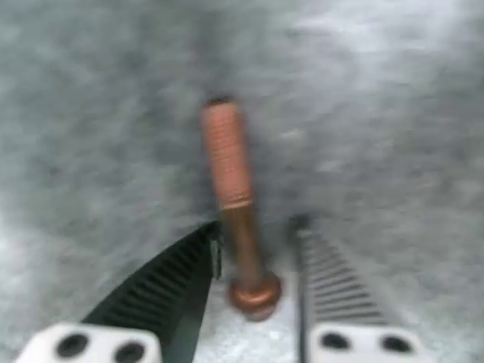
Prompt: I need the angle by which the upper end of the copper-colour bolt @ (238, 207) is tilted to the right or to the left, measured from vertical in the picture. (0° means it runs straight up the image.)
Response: left by 11 deg

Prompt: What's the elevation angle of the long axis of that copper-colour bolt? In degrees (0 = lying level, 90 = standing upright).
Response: 6 deg

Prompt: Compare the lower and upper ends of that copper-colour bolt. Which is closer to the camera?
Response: upper

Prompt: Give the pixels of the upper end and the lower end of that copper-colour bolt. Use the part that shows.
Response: (217, 100) and (260, 320)

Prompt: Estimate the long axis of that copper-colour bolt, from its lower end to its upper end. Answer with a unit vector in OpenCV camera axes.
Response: [-0.16, -0.89, -0.43]

